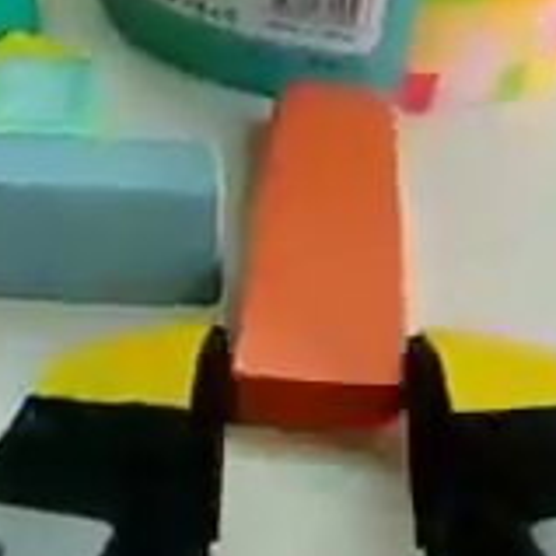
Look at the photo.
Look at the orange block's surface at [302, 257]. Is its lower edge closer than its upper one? Yes
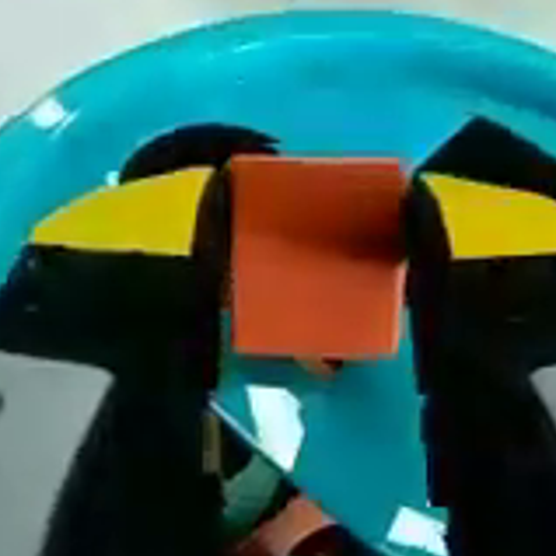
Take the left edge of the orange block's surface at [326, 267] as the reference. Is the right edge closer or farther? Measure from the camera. Farther
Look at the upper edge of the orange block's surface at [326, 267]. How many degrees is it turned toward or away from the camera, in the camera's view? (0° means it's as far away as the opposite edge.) Toward the camera by 10°
